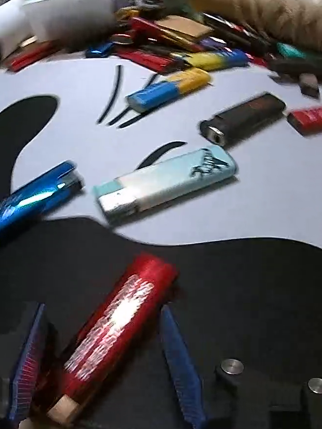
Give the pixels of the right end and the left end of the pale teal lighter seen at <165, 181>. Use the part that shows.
<233, 155> and <98, 208>
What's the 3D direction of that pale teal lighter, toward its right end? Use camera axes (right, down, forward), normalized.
[0.88, -0.37, 0.30]
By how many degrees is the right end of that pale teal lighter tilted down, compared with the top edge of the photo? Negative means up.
-21
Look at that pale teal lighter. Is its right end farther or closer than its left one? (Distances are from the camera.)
farther
